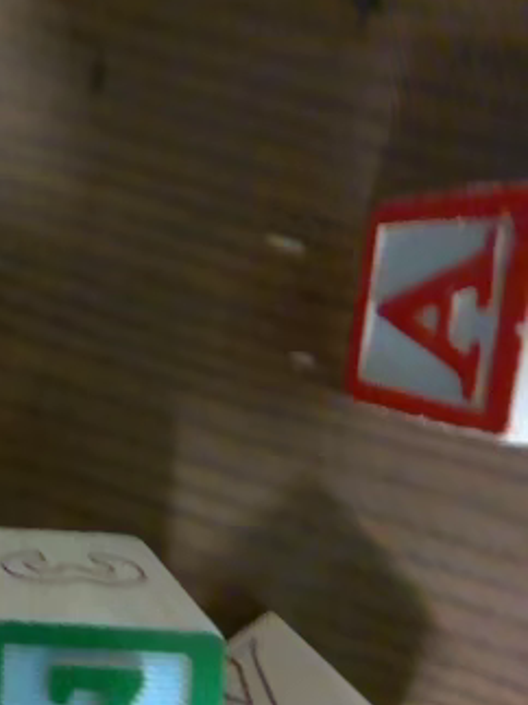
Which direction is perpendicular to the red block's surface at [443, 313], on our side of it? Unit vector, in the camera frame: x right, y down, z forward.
(-0.90, -0.06, -0.44)
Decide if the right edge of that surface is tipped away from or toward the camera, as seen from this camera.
toward
